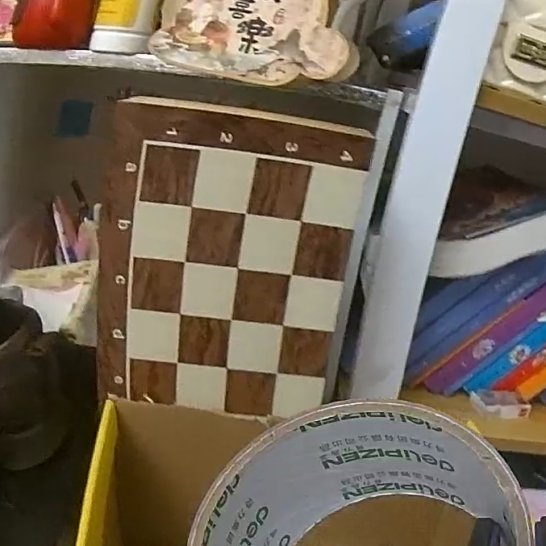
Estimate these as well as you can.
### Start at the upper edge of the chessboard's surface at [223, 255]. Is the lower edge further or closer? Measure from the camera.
Further

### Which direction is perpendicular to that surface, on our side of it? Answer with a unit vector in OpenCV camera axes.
x=-0.03, y=0.32, z=-0.95

